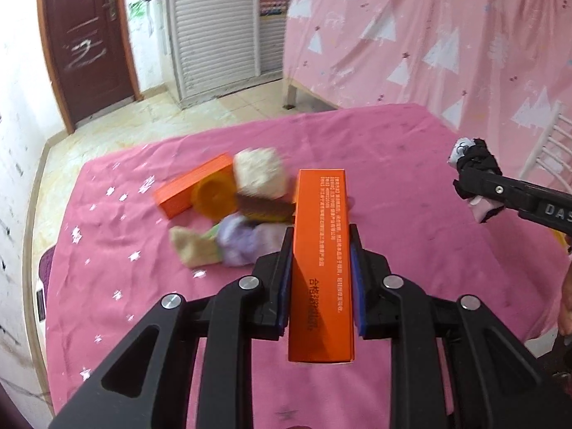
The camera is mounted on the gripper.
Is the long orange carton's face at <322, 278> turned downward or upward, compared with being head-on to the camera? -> Up
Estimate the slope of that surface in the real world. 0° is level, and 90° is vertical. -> 7°
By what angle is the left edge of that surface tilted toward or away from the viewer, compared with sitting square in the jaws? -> 1° away
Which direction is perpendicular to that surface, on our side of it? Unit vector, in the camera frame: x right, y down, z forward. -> x=-0.10, y=-0.57, z=-0.82
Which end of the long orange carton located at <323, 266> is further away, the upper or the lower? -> Upper
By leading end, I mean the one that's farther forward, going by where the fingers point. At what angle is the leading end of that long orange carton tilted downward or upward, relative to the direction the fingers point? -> 31° up
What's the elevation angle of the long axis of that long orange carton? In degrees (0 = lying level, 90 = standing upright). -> 5°
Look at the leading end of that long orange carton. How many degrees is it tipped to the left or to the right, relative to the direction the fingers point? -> 1° left
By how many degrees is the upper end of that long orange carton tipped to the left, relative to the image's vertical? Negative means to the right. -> 1
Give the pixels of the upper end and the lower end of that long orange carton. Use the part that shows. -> <320, 169> and <325, 363>
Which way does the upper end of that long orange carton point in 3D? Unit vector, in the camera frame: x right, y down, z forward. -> x=0.07, y=-0.82, z=0.56
